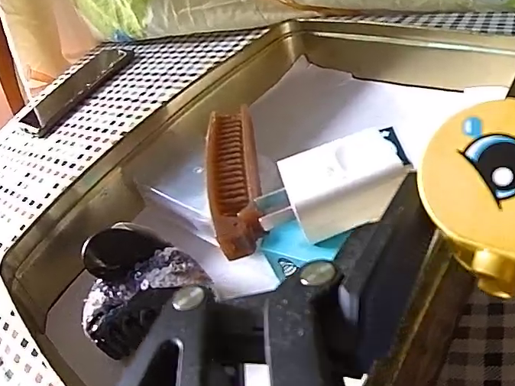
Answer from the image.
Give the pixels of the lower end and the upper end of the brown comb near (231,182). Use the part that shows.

(239,259) and (229,106)

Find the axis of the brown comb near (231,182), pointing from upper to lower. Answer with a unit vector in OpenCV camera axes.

x=0.07, y=0.64, z=-0.77

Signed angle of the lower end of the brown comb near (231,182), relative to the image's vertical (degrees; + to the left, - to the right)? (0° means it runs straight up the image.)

-4

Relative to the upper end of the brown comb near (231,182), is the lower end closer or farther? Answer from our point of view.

closer

